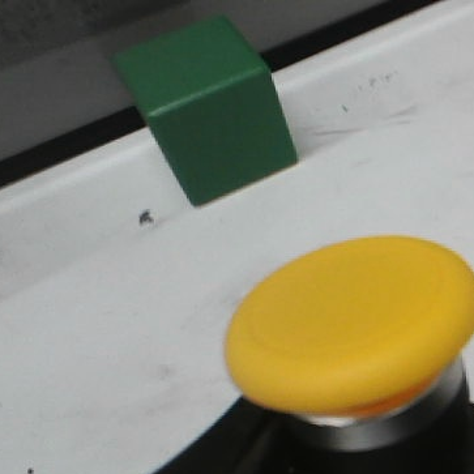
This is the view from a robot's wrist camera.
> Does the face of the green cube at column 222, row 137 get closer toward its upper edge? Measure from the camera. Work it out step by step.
Normal (right, down, forward): (0.31, 0.63, -0.72)
Result: Yes.
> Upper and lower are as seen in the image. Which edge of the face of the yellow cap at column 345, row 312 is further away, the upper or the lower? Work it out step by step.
Normal (right, down, forward): (-0.30, -0.84, -0.46)
Result: The upper edge.
